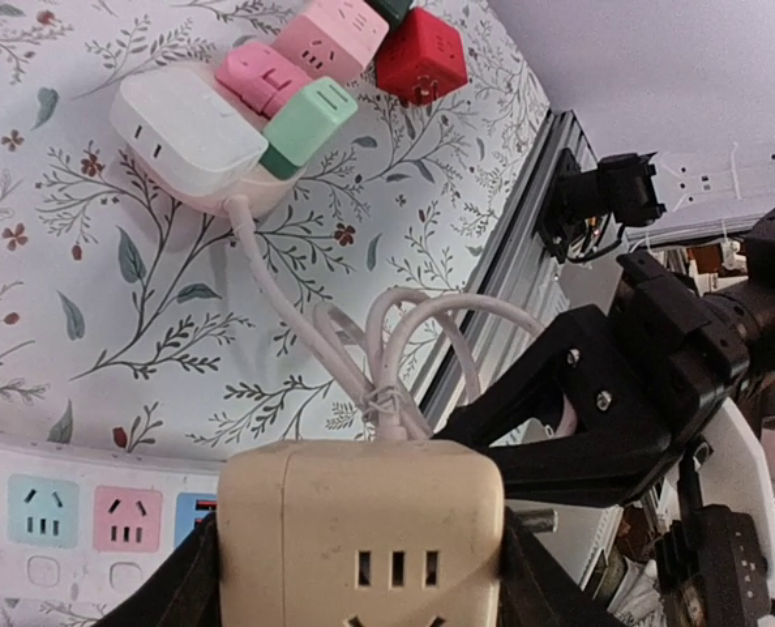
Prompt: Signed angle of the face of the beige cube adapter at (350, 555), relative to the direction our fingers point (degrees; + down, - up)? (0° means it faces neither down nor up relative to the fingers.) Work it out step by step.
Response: Normal (right, down, forward): x=0.05, y=-0.22, z=-0.97
Fingers: x=-0.06, y=-0.43, z=0.90
Result: -38

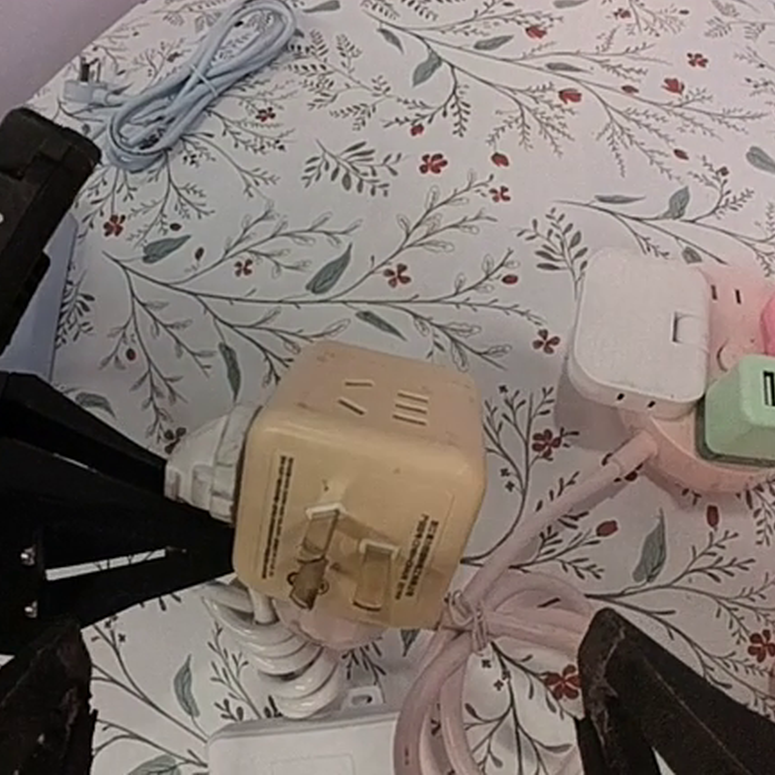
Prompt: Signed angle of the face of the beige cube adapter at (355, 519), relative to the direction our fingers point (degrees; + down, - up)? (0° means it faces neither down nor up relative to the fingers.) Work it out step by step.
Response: Normal (right, down, forward): x=-0.07, y=0.33, z=-0.94
Fingers: x=-0.09, y=-0.48, z=0.87
Result: -10

